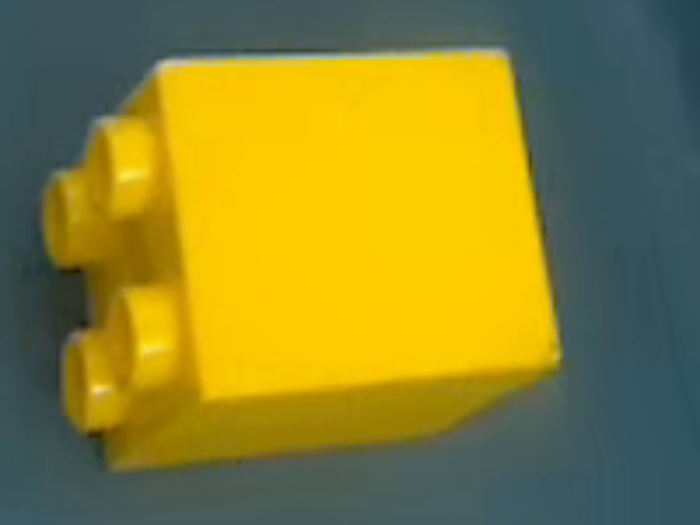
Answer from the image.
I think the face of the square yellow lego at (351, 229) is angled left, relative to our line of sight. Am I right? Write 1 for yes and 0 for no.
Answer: 0
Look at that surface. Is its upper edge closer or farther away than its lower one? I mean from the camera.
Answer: Farther away.
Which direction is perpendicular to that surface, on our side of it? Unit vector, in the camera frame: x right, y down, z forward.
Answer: [0.37, -0.26, -0.89]
